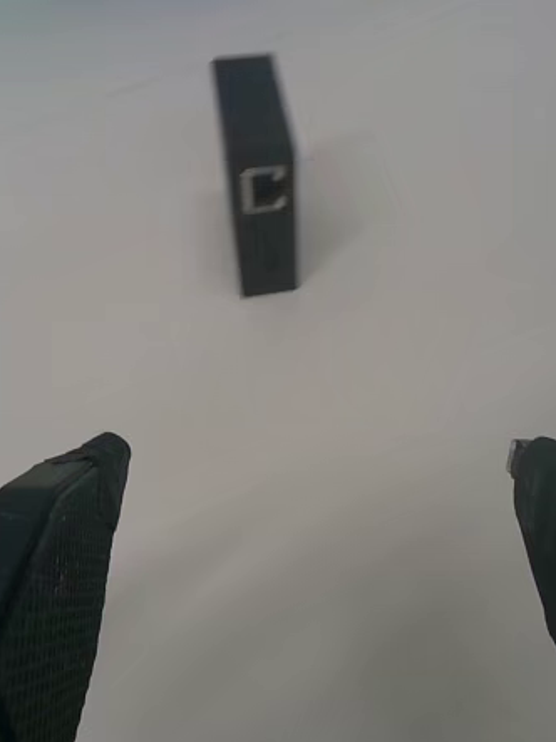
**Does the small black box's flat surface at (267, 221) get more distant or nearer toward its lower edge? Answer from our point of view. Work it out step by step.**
Normal (right, down, forward): (0.16, 0.73, -0.66)
Result: More distant

